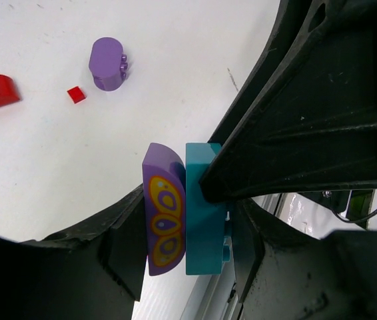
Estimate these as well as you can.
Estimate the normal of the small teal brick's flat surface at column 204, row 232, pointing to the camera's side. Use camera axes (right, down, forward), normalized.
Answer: (0.00, 0.32, -0.95)
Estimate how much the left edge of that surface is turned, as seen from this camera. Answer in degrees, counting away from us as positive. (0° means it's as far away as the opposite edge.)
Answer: -4
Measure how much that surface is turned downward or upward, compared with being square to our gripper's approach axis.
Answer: upward by 31°
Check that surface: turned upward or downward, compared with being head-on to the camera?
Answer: downward
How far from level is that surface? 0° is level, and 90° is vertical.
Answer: 38°
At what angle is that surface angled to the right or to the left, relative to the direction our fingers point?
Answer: to the right by 4°
